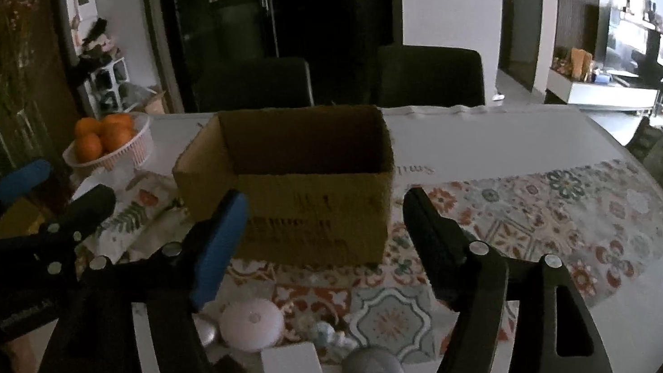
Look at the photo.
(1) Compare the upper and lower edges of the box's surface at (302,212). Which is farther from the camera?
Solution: the lower edge
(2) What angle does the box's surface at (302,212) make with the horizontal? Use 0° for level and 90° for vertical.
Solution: 89°
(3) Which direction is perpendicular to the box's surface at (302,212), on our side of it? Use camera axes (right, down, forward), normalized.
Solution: (-0.06, 0.68, -0.73)
